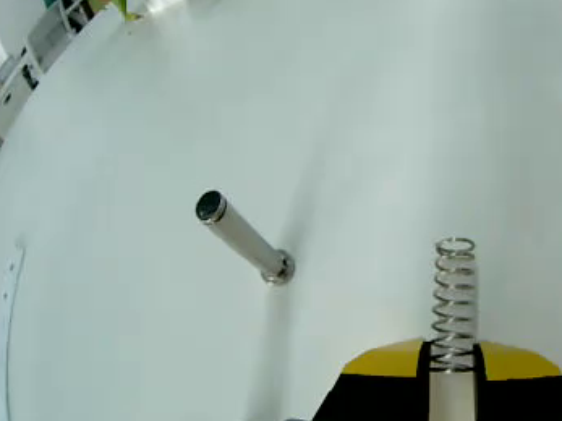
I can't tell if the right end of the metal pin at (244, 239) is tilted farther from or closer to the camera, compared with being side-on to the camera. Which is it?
Farther from the camera

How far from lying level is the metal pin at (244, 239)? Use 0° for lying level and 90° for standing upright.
89 degrees

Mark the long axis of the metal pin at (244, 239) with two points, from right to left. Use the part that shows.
(289, 279) and (201, 197)

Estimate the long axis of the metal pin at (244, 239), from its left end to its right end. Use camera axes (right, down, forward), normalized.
[0.38, 0.49, 0.79]

